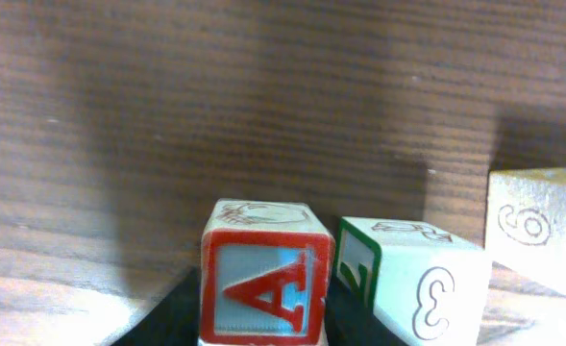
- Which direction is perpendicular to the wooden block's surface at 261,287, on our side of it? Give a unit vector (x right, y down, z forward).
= [0.12, 0.08, -0.99]
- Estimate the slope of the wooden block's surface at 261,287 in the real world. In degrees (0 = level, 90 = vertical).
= 4°
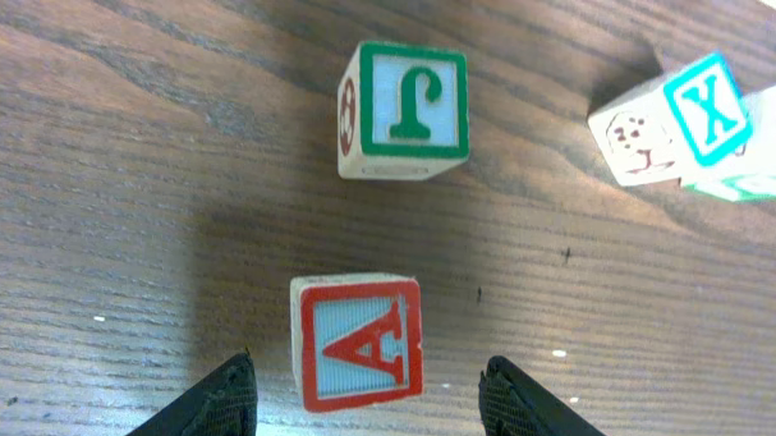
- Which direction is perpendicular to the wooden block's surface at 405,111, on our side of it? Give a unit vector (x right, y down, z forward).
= [0.30, -0.04, -0.95]
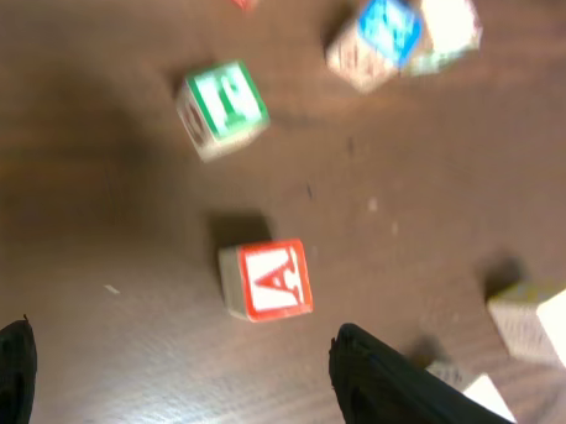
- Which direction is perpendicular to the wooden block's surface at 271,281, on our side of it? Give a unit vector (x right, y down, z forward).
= [0.39, -0.16, -0.91]
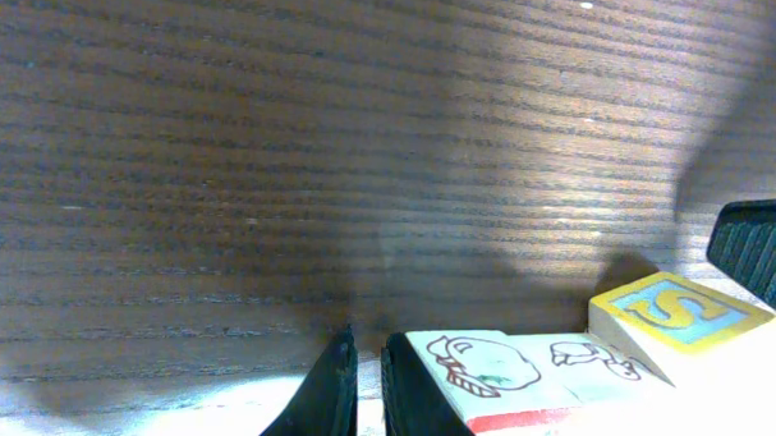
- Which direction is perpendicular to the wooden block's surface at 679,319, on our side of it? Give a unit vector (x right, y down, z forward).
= [-0.20, -0.93, -0.32]
